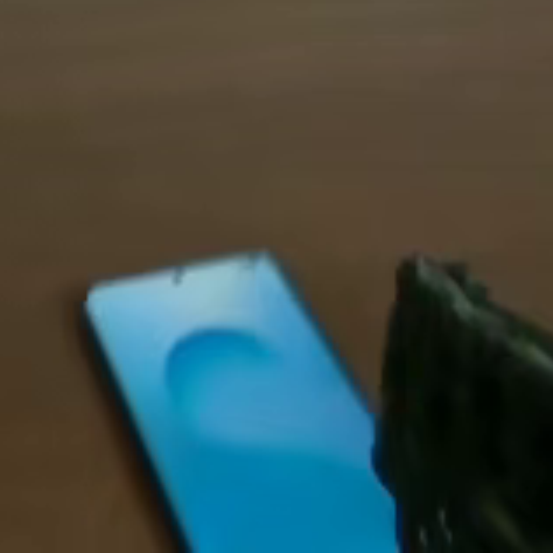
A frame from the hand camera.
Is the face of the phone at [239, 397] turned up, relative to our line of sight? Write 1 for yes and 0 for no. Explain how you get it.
Normal (right, down, forward): x=0.16, y=-0.65, z=-0.74
Result: 1
